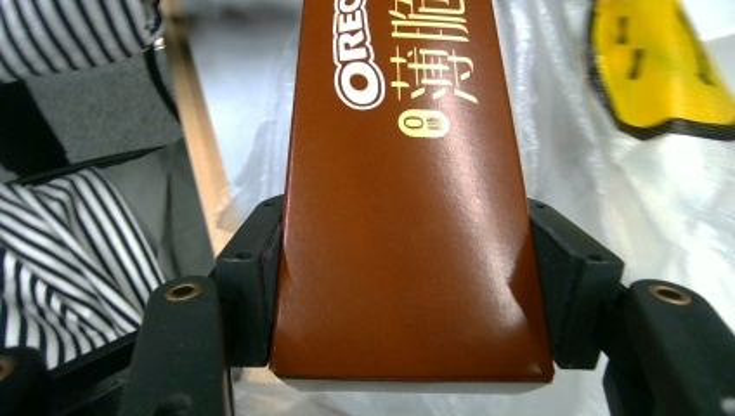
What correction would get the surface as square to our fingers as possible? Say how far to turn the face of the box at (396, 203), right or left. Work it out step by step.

Normal (right, down, forward): (0.01, -0.35, -0.94)
Fingers: (-0.01, -0.31, 0.95)
Result: 0 degrees.

